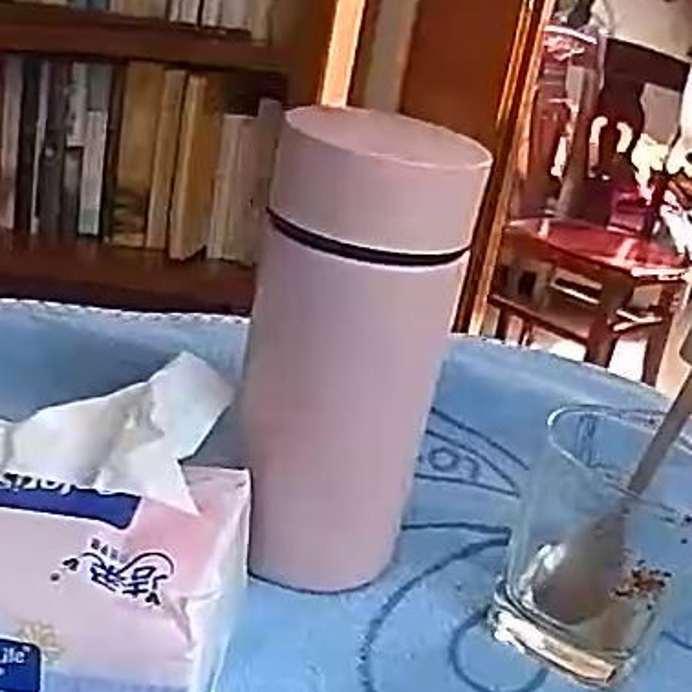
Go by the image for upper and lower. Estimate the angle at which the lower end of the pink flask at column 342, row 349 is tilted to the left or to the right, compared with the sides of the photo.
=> 9° left
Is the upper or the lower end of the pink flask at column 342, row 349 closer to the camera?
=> Upper
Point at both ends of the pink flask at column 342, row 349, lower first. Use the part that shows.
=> column 306, row 589 and column 381, row 111
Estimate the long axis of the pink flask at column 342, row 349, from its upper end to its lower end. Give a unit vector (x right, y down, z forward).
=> [-0.14, 0.90, 0.41]
